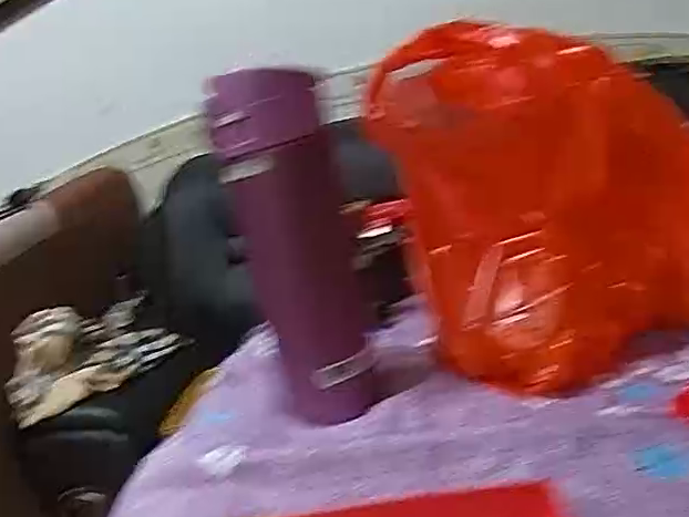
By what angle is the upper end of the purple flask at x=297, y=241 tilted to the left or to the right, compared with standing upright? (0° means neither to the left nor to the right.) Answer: left by 3°
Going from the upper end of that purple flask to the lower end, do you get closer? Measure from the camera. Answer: nope
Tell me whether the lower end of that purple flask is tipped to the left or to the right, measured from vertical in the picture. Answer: right
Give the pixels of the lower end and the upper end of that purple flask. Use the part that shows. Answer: x=347, y=420 and x=257, y=64
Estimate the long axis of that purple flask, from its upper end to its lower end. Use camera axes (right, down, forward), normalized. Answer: x=0.24, y=0.94, z=0.25
